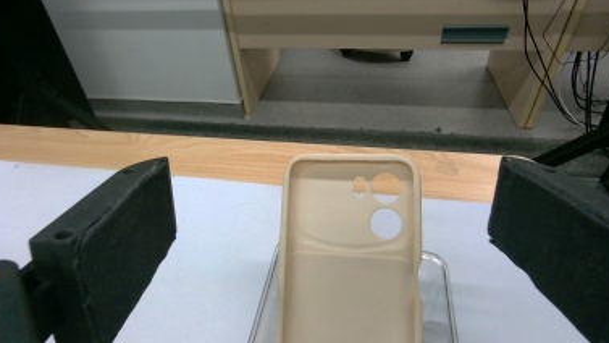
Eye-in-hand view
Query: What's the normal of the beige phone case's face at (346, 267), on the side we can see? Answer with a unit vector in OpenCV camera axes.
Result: [-0.12, -0.21, -0.97]
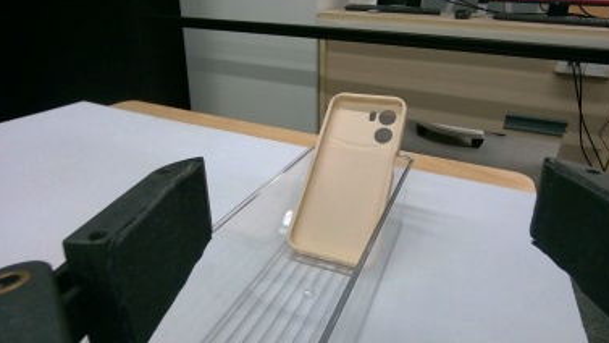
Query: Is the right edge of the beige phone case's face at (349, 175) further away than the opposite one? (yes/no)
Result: No
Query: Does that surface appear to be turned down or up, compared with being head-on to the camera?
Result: Up
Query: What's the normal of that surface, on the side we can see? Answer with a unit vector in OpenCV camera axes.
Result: [-0.25, -0.45, -0.86]
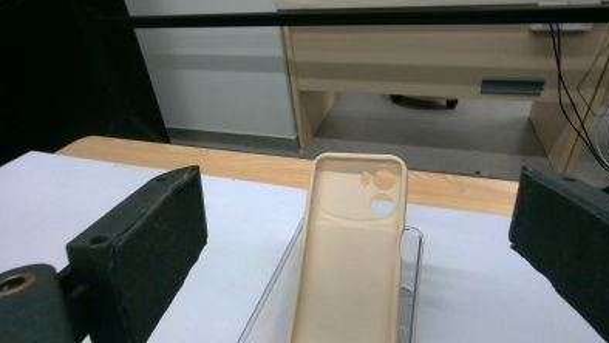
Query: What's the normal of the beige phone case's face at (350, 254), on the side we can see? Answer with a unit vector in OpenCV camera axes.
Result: [-0.25, -0.32, -0.91]
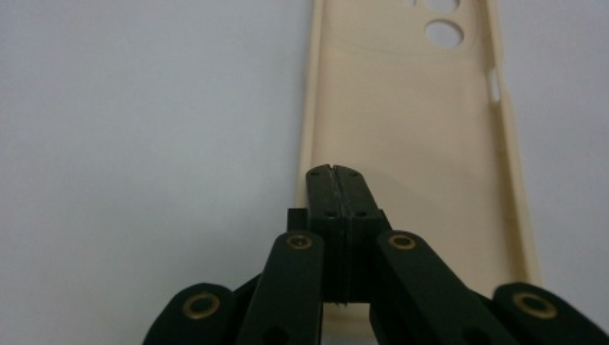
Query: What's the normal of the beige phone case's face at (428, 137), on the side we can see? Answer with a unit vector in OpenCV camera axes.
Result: [0.05, -0.35, -0.94]
